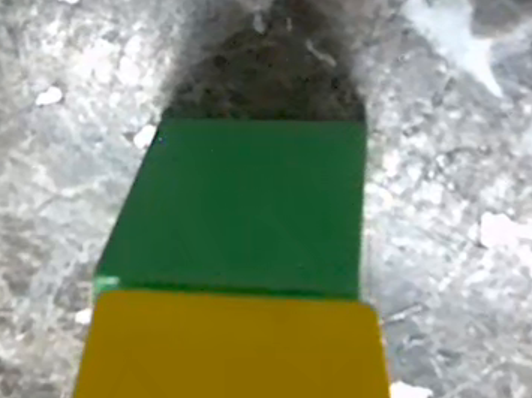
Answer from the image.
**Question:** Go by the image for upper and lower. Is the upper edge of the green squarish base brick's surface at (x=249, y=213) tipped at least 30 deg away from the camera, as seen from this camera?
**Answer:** Yes

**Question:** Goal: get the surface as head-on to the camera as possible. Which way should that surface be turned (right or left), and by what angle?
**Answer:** Turn it left by 1 deg

